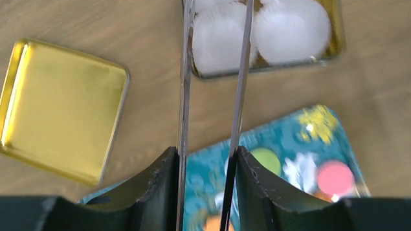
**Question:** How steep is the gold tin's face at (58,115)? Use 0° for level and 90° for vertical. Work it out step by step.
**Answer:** Normal (right, down, forward): x=-0.13, y=0.01, z=-0.99
Up: x=-0.13, y=0.00, z=-0.99
Result: 1 degree

